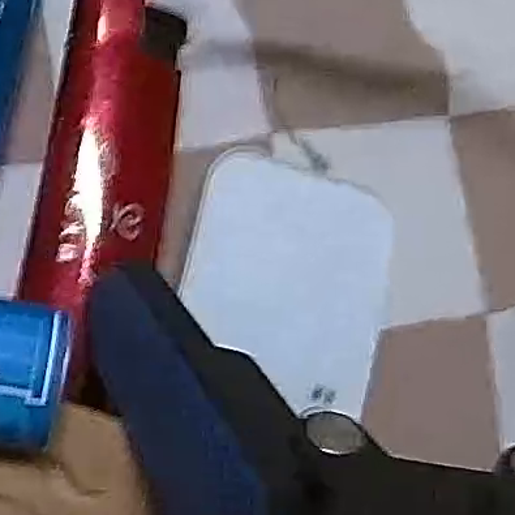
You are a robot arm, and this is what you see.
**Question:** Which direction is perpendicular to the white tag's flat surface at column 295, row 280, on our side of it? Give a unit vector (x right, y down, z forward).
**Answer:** x=0.39, y=-0.21, z=-0.90

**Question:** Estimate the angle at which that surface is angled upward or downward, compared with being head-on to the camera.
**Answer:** up by 12°

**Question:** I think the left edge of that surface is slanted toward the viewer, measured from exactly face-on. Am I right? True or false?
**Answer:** true

